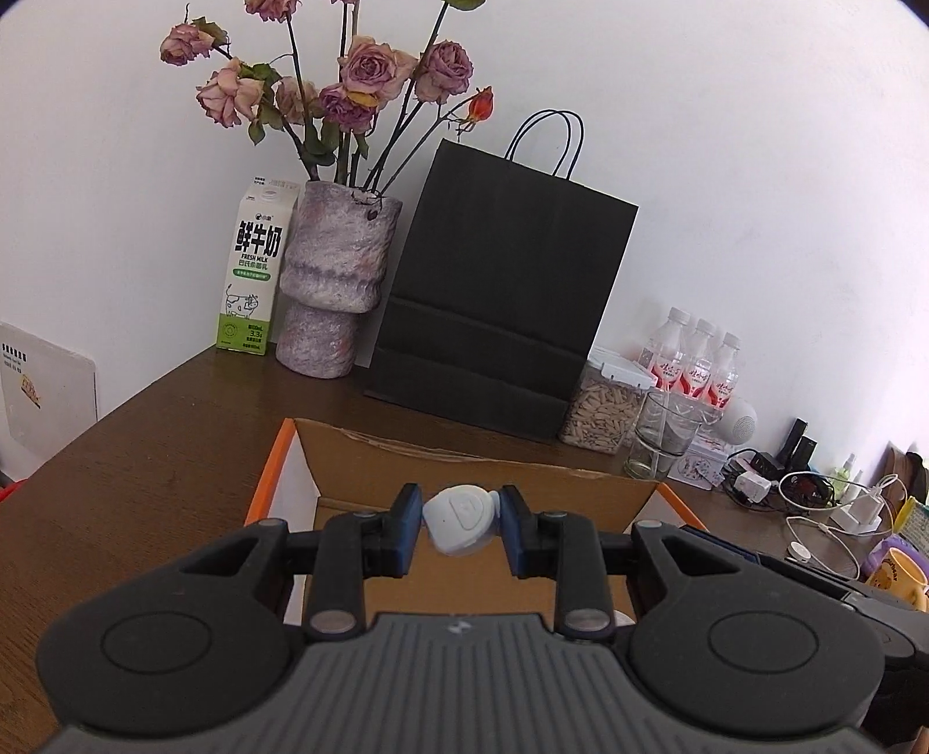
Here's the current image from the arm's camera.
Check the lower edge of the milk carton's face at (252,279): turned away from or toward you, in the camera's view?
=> away
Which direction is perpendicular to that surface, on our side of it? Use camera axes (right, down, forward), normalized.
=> (0.27, 0.36, -0.89)
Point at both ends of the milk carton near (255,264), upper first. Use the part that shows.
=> (274,179) and (241,352)
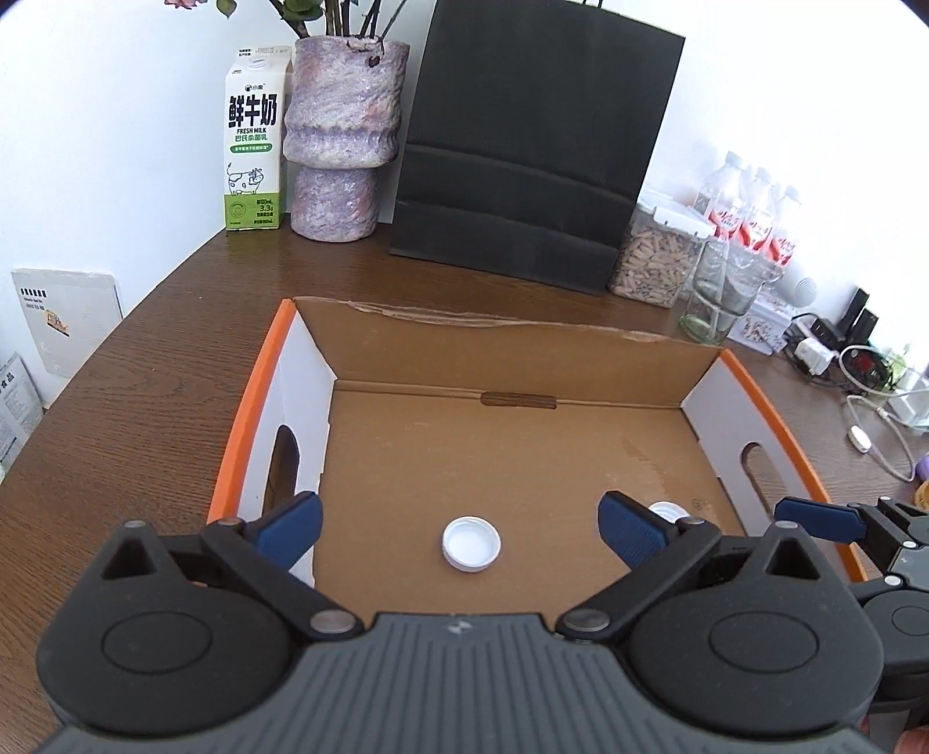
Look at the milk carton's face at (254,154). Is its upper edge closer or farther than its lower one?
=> closer
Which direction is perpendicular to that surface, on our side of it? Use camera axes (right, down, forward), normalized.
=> (0.21, 0.64, -0.74)
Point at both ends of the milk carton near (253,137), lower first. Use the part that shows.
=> (253,229) and (260,47)
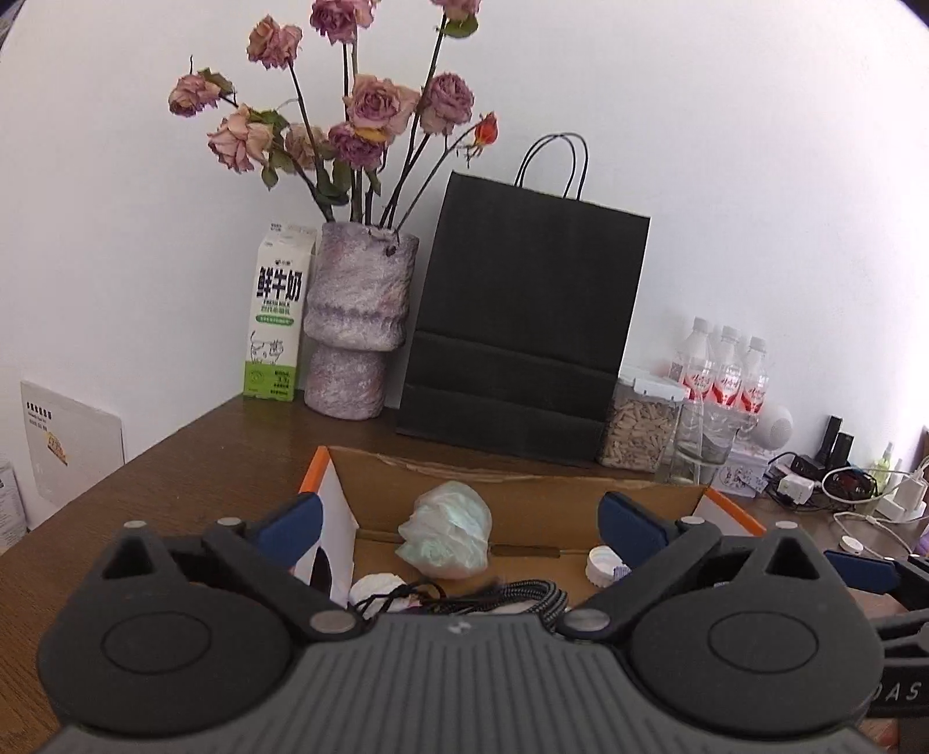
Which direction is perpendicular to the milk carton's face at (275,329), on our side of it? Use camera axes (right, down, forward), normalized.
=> (0.24, 0.24, -0.94)
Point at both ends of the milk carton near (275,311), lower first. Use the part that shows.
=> (268,399) and (288,224)
